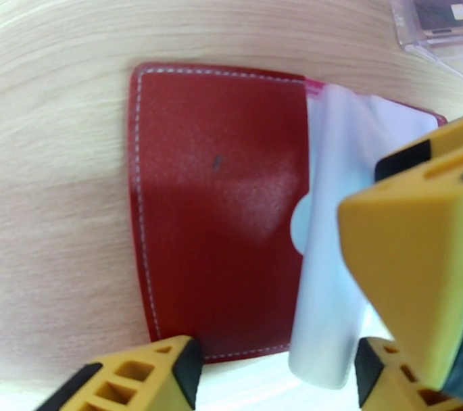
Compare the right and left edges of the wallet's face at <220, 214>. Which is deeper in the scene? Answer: right
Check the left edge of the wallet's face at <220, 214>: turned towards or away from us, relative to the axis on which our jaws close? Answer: towards
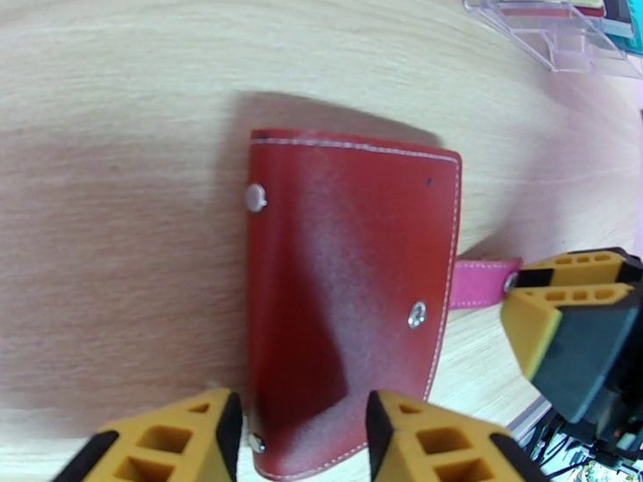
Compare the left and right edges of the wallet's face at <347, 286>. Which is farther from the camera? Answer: right
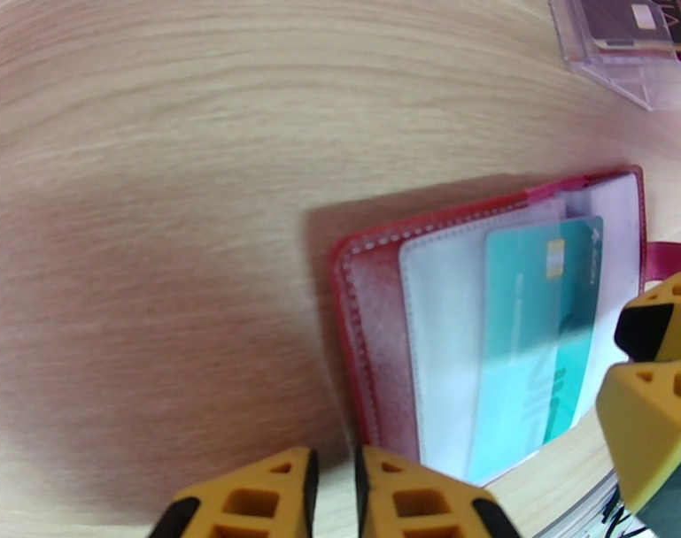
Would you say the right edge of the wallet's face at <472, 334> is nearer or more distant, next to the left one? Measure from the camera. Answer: more distant
